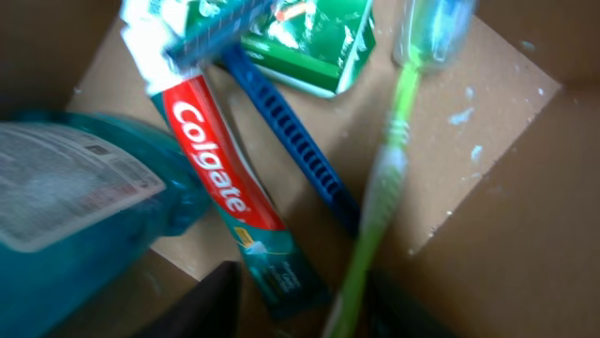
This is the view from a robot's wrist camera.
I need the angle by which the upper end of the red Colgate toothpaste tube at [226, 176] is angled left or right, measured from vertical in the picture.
Left by 31 degrees

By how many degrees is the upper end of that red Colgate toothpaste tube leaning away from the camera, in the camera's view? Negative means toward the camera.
-17

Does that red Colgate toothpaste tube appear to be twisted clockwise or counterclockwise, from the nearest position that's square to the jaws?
Counterclockwise

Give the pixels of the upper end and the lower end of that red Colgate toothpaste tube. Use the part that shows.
[135, 24] and [309, 314]

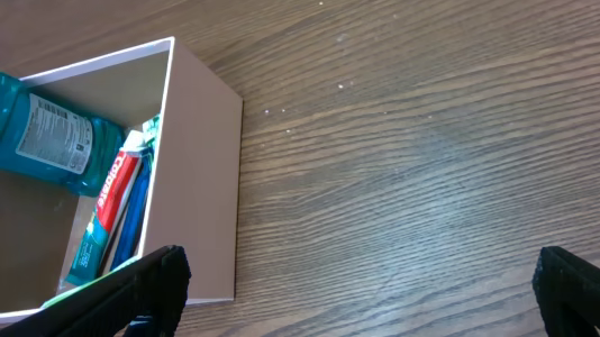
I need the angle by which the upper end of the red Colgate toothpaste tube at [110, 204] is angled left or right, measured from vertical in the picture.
Right by 22 degrees

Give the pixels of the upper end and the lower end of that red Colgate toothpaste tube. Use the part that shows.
[139, 133] and [77, 284]

